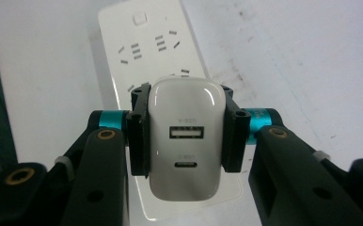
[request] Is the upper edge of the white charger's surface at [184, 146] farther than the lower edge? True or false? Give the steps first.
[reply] Normal (right, down, forward): [0.04, 0.19, -0.98]
Result: False.
